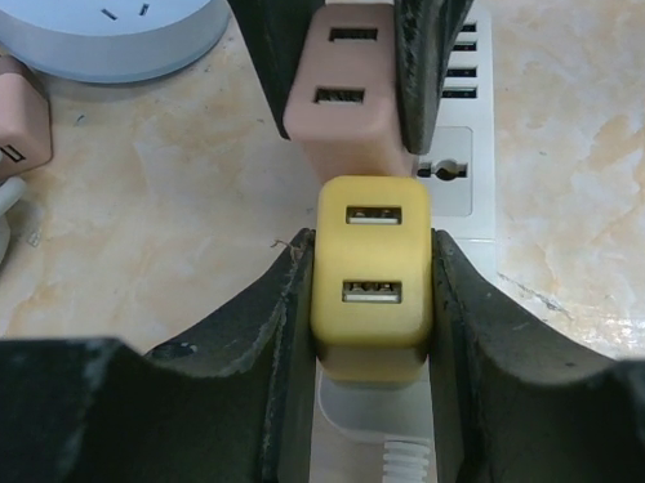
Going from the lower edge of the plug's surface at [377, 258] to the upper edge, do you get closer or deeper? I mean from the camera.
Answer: deeper
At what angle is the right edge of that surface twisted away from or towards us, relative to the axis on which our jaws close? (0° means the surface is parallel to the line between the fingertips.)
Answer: towards by 1°
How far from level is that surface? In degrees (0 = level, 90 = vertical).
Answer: 4°
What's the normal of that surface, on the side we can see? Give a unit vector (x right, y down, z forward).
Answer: x=-0.10, y=-0.40, z=-0.91
